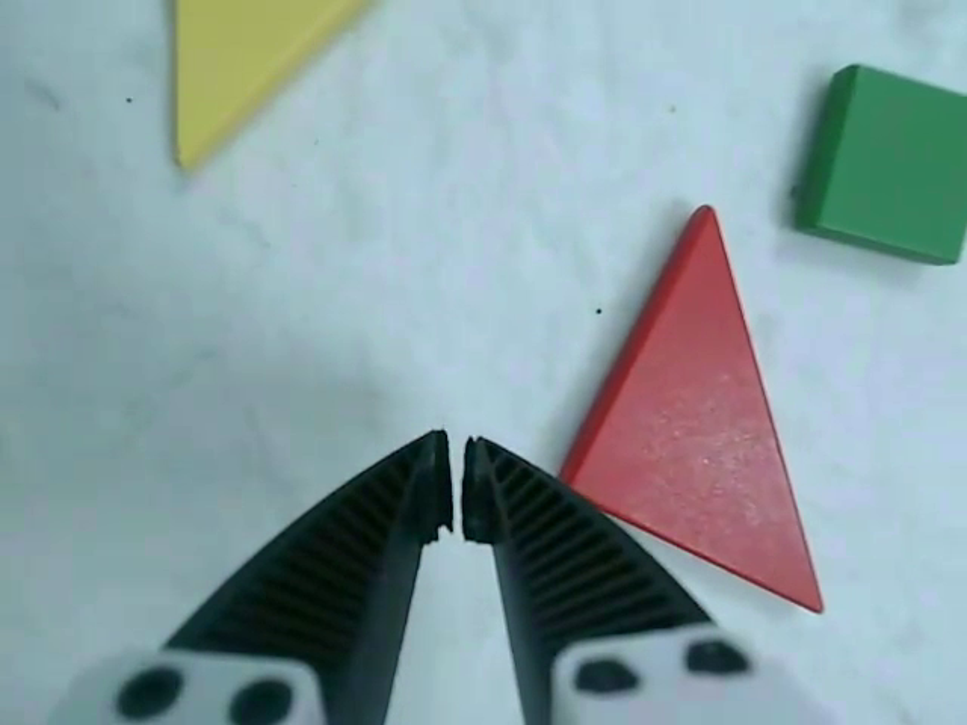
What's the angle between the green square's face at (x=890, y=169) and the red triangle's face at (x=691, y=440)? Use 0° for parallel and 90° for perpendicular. 2 degrees
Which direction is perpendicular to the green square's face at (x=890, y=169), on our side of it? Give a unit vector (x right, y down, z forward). (0.00, 0.08, -1.00)
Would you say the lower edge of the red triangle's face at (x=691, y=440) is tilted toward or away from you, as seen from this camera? away
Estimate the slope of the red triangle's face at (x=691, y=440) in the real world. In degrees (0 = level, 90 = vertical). 2 degrees
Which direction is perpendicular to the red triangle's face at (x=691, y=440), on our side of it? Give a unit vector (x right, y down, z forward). (0.04, 0.08, -1.00)
